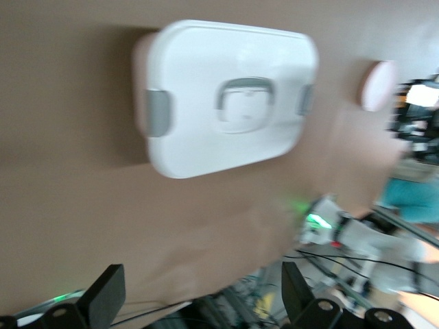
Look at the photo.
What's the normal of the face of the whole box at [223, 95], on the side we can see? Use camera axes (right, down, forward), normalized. (0.57, 0.41, -0.71)
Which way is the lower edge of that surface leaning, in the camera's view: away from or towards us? Away
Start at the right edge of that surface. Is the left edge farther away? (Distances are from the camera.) No
